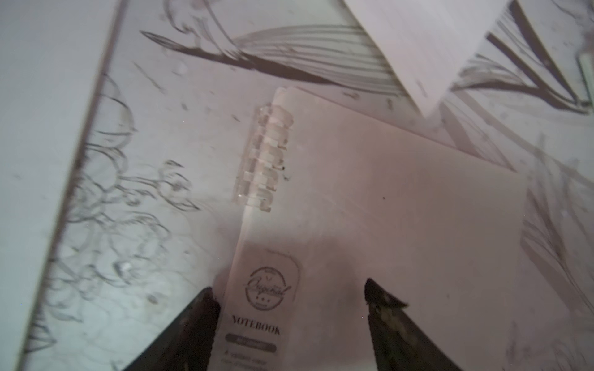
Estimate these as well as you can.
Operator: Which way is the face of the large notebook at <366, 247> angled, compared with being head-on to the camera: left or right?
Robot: Right.
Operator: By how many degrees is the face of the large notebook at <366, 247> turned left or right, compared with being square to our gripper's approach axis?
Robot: Right by 11 degrees.
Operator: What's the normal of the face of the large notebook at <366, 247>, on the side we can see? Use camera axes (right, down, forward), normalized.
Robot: (0.19, -0.04, -0.98)
